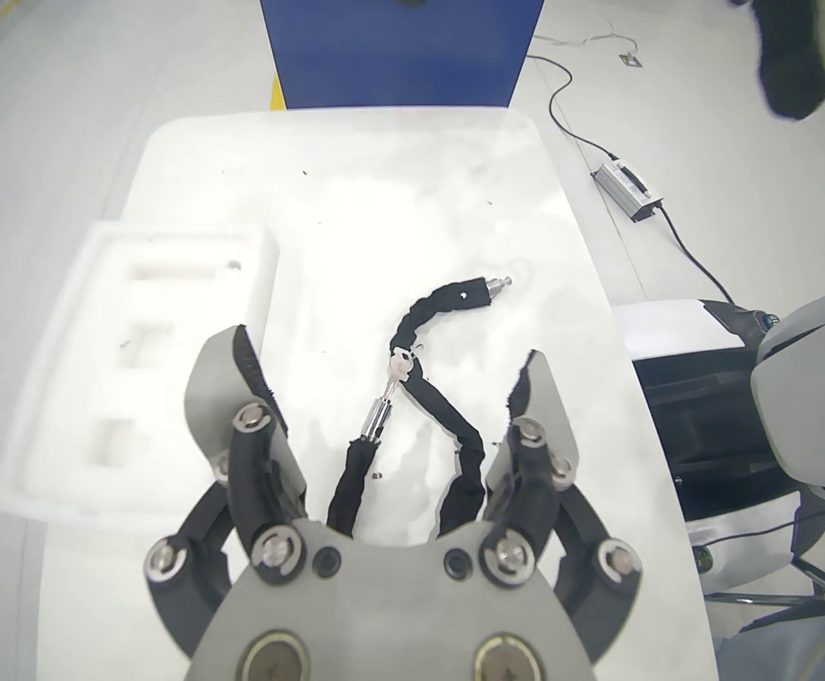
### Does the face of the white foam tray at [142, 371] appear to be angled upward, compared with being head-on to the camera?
yep

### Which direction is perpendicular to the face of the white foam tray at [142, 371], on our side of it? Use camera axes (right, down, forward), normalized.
x=0.12, y=-0.40, z=-0.91

